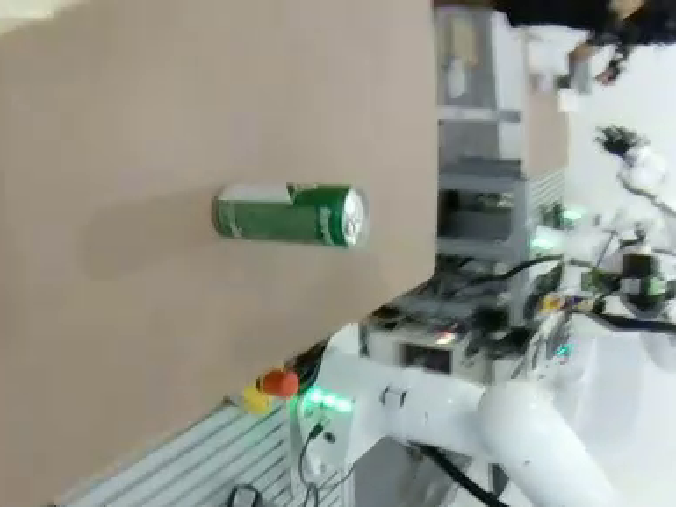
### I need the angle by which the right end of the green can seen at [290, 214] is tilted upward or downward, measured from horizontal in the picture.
0 degrees.

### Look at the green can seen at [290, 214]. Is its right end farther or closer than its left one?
Closer.

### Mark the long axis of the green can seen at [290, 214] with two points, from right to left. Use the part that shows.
[368, 215] and [213, 215]

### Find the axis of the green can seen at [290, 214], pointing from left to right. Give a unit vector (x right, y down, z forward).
[0.91, 0.04, -0.42]

